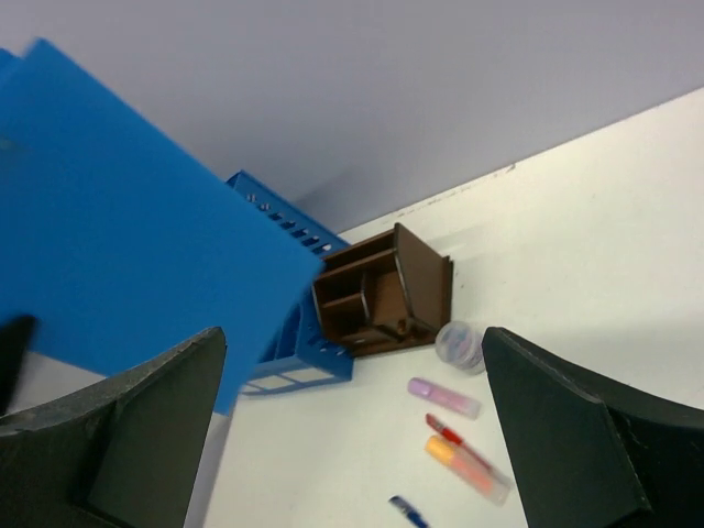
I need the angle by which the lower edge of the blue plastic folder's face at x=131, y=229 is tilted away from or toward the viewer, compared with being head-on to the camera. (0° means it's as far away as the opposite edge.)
away from the viewer by 5 degrees
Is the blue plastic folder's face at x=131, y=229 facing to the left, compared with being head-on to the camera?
no
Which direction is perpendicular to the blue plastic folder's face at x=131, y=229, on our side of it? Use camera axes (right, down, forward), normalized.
x=0.62, y=0.15, z=-0.77
